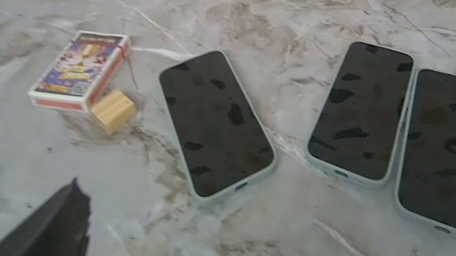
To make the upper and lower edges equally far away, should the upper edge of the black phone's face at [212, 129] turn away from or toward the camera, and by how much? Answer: Turn it toward the camera by 38 degrees.
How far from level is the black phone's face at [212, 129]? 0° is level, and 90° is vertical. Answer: 1 degree.
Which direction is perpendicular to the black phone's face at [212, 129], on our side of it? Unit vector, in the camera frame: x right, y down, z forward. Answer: (-0.12, -0.61, -0.79)
